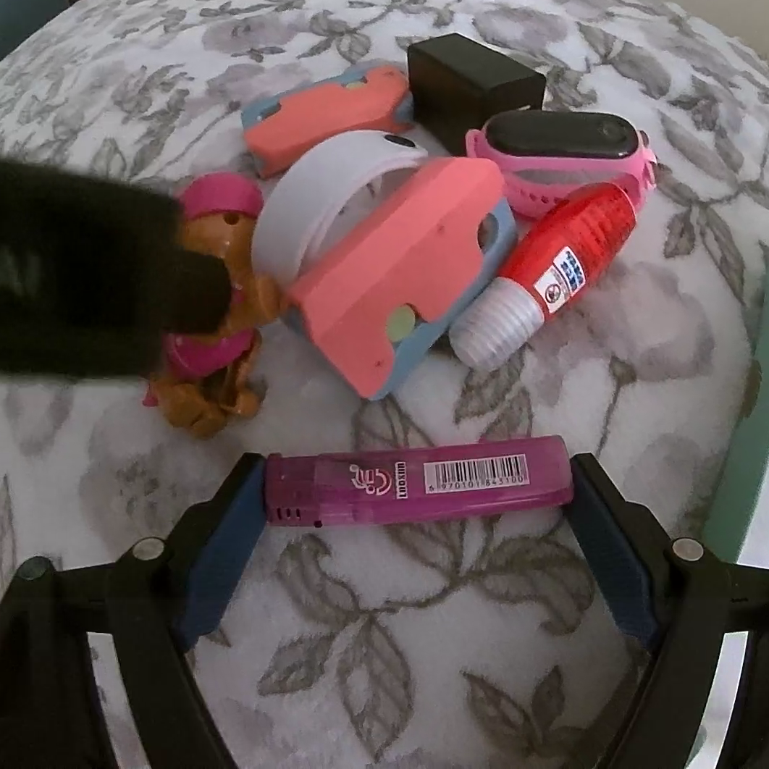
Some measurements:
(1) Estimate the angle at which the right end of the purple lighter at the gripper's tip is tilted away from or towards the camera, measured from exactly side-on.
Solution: 0 degrees
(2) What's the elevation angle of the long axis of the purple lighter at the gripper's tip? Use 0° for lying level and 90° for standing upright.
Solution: 1 degree
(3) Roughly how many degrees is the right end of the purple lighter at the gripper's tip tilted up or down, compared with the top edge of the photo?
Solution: 4 degrees up
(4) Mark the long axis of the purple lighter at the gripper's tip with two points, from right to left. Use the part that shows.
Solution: (570, 468) and (264, 492)
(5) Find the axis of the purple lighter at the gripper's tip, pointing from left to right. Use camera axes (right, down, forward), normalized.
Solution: x=1.00, y=-0.07, z=-0.05
